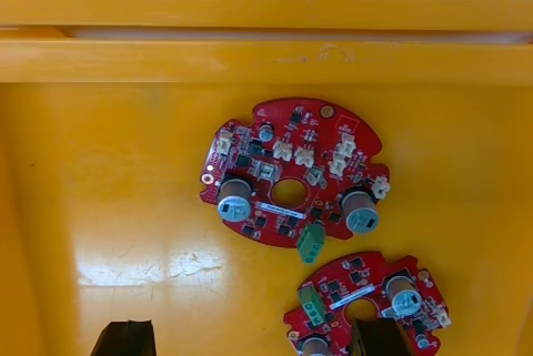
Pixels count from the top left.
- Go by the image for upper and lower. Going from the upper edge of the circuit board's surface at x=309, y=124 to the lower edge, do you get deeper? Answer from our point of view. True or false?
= True.
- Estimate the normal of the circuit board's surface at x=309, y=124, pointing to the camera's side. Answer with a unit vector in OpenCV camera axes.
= x=0.01, y=0.57, z=-0.82
